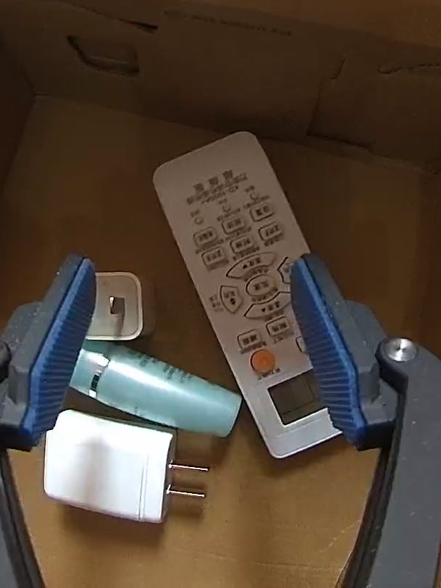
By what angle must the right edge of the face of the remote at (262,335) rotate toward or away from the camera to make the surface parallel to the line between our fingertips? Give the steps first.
Normal (right, down, forward): [0.00, 0.09, -1.00]
Line between the fingertips: [1.00, -0.01, 0.06]
Result: turn it away from the camera by 3 degrees

